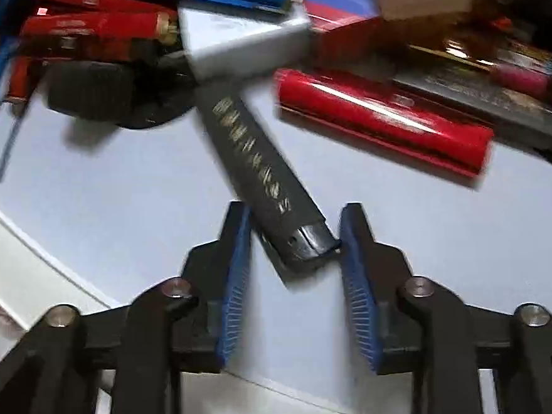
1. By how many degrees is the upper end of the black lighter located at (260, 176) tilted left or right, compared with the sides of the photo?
Left by 31°
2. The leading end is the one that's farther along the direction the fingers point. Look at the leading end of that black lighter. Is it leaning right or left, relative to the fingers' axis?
Left
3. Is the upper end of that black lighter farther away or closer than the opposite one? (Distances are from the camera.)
Farther away
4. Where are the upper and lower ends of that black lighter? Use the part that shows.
(205, 81) and (318, 268)
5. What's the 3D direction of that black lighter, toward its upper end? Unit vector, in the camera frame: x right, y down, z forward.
(-0.49, -0.81, 0.33)
